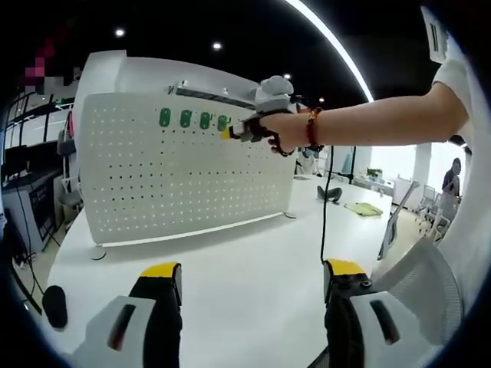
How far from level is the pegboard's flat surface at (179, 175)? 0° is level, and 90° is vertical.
90°.

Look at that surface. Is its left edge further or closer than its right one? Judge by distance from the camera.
Closer.

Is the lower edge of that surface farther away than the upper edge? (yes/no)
Yes.

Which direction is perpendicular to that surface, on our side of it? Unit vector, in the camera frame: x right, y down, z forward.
[0.59, 0.24, -0.77]

